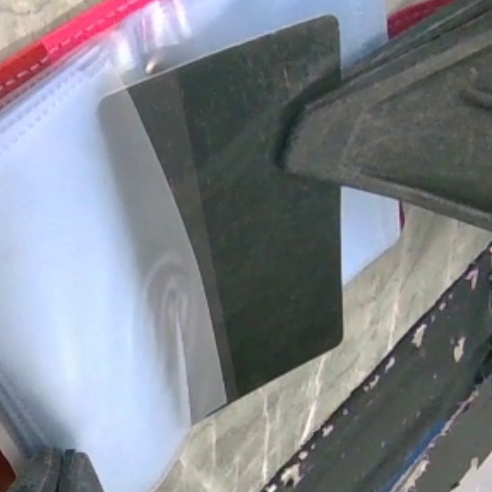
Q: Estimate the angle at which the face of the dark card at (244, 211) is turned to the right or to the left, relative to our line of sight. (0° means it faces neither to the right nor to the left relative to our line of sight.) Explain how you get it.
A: Normal (right, down, forward): [0.58, 0.30, -0.76]
Result: 37 degrees to the right
